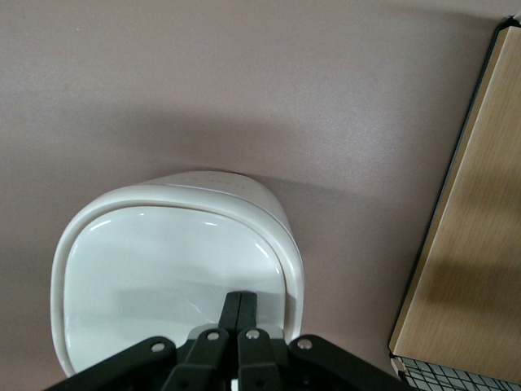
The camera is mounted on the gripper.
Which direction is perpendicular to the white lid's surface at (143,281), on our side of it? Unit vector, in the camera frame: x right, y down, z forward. x=-0.05, y=0.16, z=-0.99
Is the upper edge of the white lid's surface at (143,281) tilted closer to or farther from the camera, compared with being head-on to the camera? Closer
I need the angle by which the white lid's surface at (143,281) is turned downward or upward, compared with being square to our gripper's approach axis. 2 degrees down
